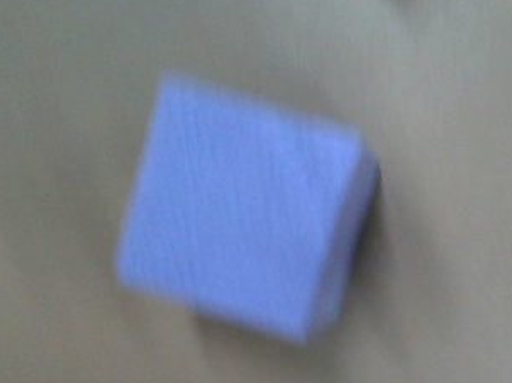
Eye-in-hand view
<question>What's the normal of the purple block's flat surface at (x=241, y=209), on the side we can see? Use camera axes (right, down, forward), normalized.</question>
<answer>x=-0.24, y=-0.08, z=-0.97</answer>
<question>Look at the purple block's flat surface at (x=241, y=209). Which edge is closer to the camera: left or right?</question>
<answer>The right edge.</answer>
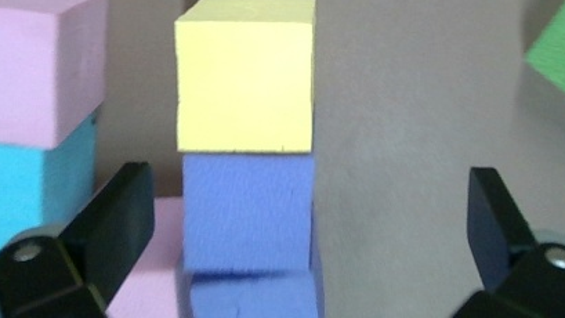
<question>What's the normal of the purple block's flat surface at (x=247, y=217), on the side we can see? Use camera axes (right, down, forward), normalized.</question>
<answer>x=-0.04, y=0.44, z=-0.90</answer>
